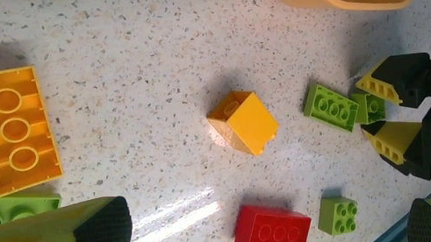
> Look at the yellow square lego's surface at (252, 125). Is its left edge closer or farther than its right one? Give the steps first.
Normal (right, down, forward): (0.45, 0.10, -0.89)
Result: Closer
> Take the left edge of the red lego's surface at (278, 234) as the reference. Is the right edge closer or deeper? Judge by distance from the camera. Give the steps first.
Normal (right, down, forward): (0.45, 0.08, -0.89)
Result: Deeper
